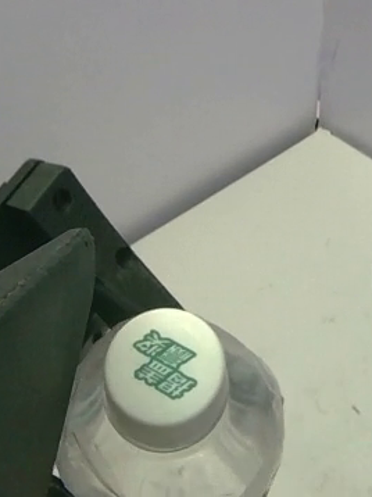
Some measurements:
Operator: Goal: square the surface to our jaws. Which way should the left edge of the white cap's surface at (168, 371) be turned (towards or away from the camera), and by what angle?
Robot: Turn it away from the camera by 4°.
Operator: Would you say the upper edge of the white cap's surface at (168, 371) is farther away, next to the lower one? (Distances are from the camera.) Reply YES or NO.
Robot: YES
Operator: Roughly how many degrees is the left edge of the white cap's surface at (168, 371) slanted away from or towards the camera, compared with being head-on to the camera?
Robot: Away by 2°.
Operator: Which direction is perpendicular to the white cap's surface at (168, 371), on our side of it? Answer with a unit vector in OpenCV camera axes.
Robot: [-0.01, -0.48, -0.88]
